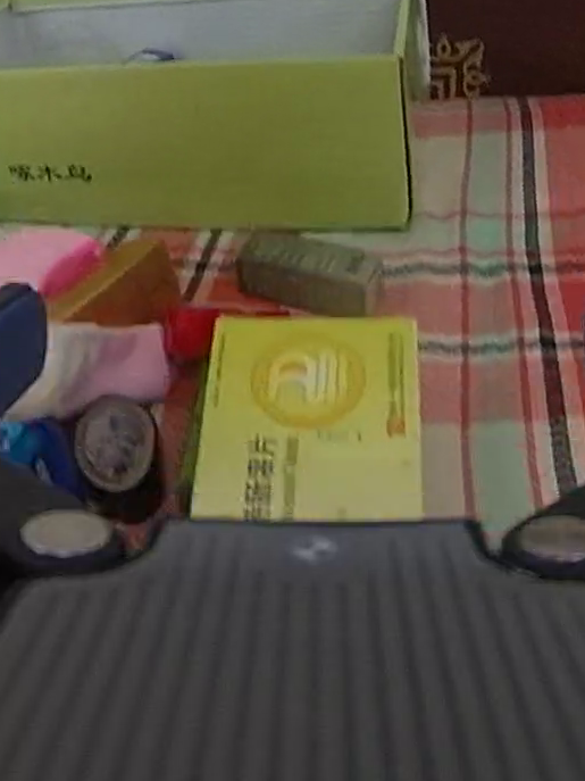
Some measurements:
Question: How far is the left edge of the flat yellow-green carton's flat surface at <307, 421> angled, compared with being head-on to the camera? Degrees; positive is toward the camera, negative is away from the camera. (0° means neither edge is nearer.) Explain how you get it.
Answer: Normal (right, down, forward): x=-0.08, y=-0.49, z=-0.87
Result: -4

